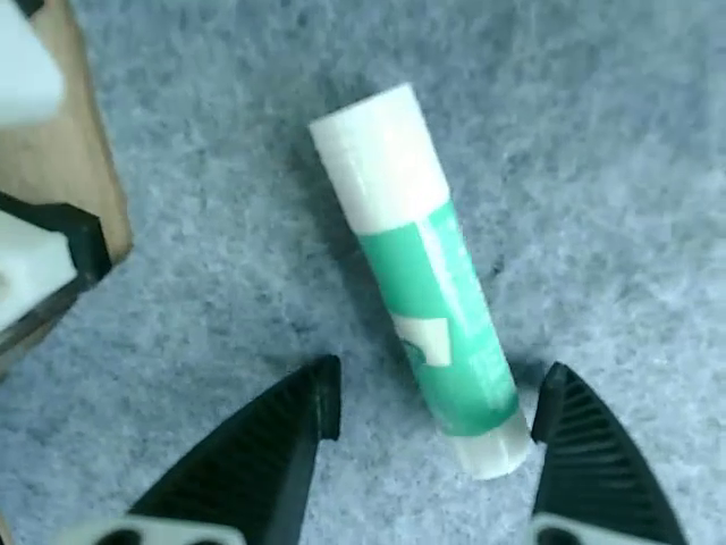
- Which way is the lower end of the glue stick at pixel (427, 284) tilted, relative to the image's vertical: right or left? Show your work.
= Ends: lower (503, 475); upper (355, 102)
Result: right
